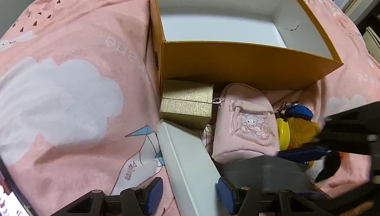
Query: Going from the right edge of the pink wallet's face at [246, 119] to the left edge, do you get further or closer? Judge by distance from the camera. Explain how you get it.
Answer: Normal (right, down, forward): [0.21, -0.56, -0.80]
Result: closer
